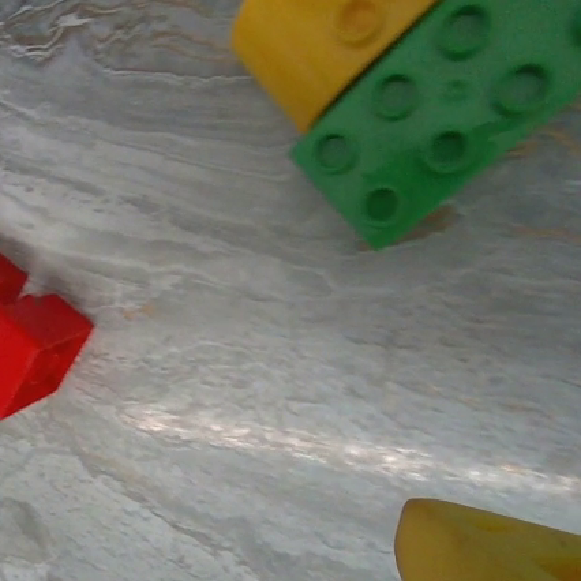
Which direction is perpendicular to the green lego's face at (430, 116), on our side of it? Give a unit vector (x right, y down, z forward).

x=-0.19, y=0.14, z=-0.97

